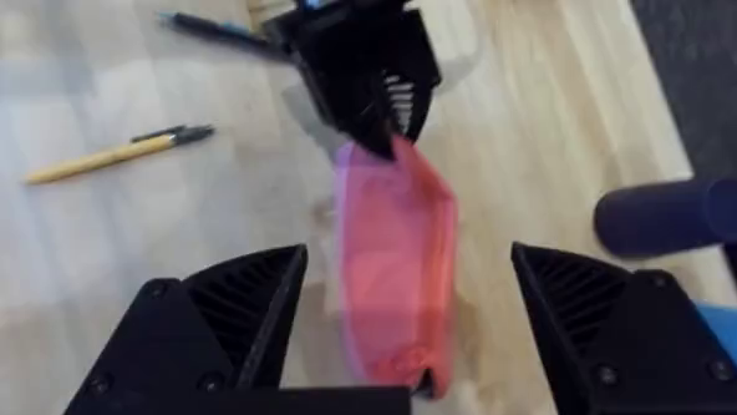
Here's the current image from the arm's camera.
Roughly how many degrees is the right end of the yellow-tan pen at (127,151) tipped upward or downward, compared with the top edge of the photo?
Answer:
17 deg upward.
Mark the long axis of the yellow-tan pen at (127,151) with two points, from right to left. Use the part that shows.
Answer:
(212,125) and (26,181)
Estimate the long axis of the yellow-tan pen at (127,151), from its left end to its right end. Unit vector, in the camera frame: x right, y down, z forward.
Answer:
x=0.93, y=-0.34, z=0.15
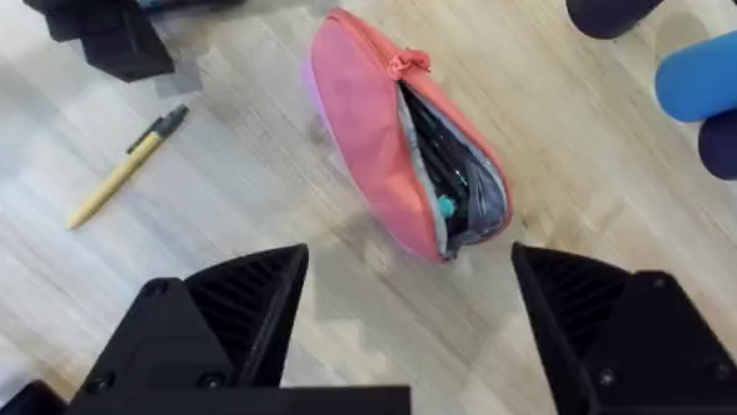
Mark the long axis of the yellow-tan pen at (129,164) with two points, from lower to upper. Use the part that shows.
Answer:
(70,229) and (184,104)
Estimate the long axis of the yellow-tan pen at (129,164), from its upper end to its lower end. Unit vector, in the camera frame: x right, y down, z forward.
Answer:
x=-0.67, y=0.74, z=0.01
